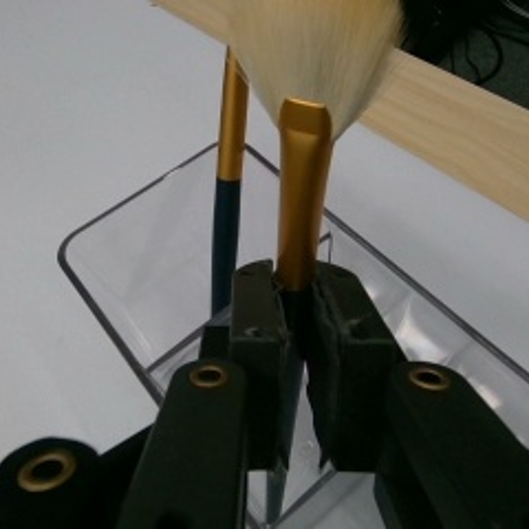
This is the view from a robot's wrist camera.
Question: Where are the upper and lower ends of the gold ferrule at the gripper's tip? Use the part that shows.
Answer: [309, 100] and [297, 290]

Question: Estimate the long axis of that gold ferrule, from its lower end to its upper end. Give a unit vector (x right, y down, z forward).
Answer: [0.03, -0.90, -0.44]

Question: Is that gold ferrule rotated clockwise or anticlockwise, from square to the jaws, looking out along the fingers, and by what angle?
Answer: 0°.

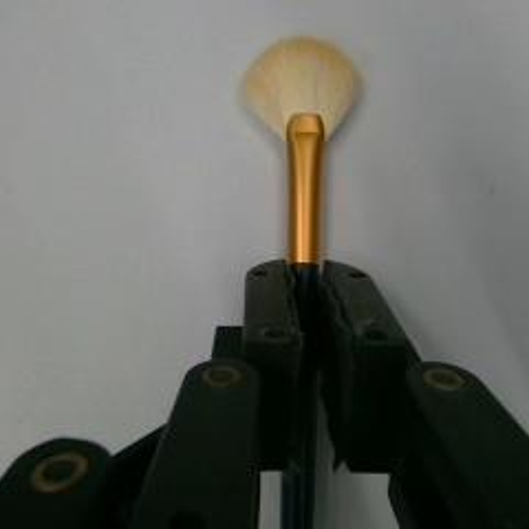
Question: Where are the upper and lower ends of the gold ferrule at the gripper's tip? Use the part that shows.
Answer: [306, 115] and [303, 263]

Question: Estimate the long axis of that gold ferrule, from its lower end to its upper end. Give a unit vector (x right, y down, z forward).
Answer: [0.02, -1.00, 0.04]

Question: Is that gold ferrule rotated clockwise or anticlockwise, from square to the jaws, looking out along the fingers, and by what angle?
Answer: 1° clockwise.

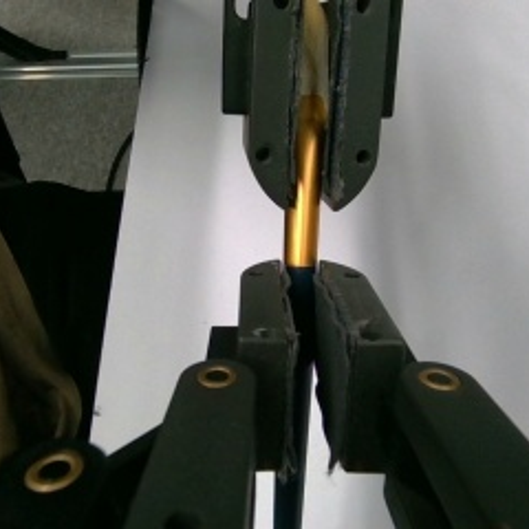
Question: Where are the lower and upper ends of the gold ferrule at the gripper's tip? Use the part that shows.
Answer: [300, 266] and [313, 95]

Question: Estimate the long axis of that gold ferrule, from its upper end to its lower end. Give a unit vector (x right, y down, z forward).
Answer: [-0.06, 0.96, 0.26]

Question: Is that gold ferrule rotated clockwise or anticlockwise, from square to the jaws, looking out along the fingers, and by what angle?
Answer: 2° clockwise.

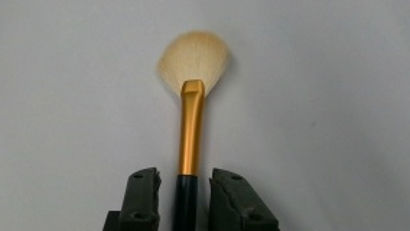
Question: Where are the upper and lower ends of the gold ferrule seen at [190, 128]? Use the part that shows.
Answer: [194, 79] and [187, 174]

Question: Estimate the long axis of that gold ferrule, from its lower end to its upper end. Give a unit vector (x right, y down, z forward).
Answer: [0.05, -0.95, 0.31]

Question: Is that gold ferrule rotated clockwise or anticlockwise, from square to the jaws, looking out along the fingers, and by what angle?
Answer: 5° clockwise.

